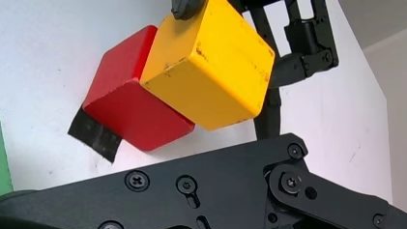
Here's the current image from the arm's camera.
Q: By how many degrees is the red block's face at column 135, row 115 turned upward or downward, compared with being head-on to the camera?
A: 49° down
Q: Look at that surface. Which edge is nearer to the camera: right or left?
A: right
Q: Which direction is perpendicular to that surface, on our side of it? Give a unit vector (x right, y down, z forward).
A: (-0.20, 0.71, -0.68)
